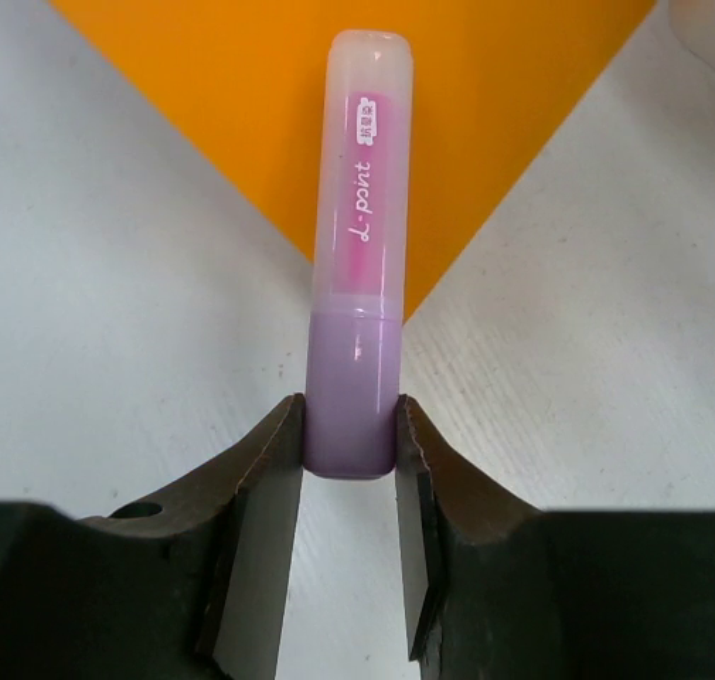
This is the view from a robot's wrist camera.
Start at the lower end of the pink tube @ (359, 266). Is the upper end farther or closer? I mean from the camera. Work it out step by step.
Ends: upper (376, 32); lower (343, 477)
Axis, lower to upper (right, down, forward): [0.07, -0.99, 0.10]
Result: farther
